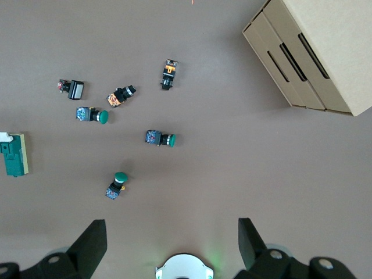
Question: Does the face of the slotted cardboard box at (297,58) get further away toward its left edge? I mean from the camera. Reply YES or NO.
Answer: YES

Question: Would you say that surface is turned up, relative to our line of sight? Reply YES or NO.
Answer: NO

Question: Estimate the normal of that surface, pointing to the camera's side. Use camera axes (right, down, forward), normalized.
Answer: x=-0.79, y=0.59, z=0.15

